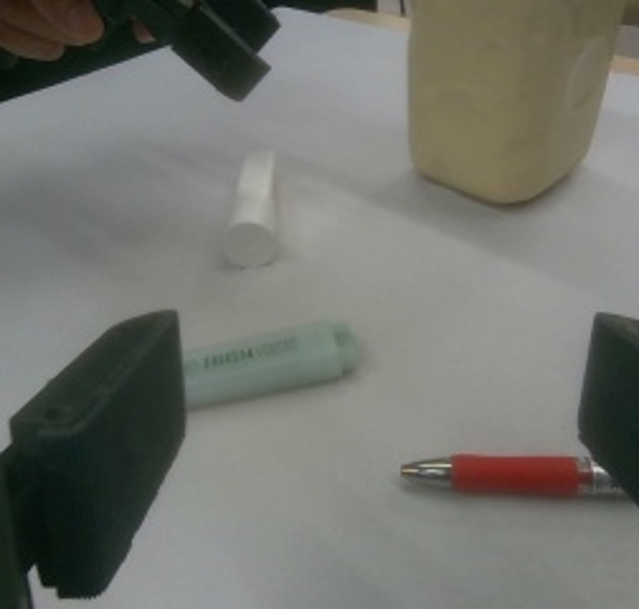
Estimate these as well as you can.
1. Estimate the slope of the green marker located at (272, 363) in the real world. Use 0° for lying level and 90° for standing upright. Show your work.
Ends: right (360, 347); left (181, 379)
Axis, left to right (right, down, forward): [0.98, -0.17, 0.06]
Up: [-0.09, -0.74, -0.67]
Result: 0°.
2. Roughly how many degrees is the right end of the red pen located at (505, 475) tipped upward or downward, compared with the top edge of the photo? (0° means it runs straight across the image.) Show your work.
Ends: right (621, 479); left (401, 470)
Result: 2° downward.
